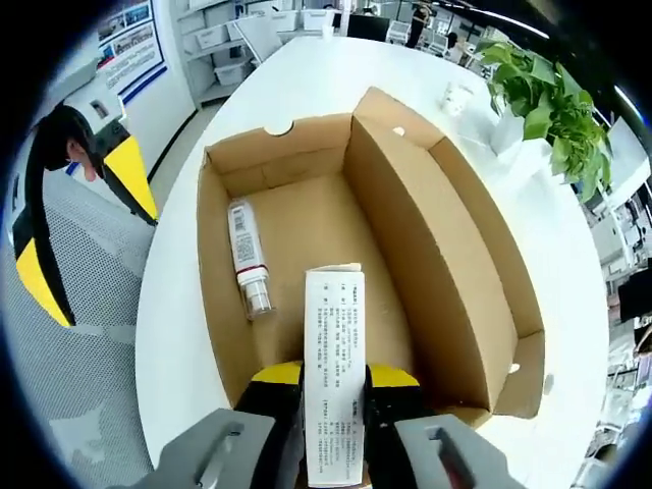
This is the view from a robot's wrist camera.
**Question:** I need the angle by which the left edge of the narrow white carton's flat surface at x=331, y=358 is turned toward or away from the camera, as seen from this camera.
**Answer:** toward the camera by 2 degrees

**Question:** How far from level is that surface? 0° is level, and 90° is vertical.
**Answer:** 2 degrees

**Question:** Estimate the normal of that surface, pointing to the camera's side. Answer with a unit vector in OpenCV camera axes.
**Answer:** [0.01, -0.41, -0.91]

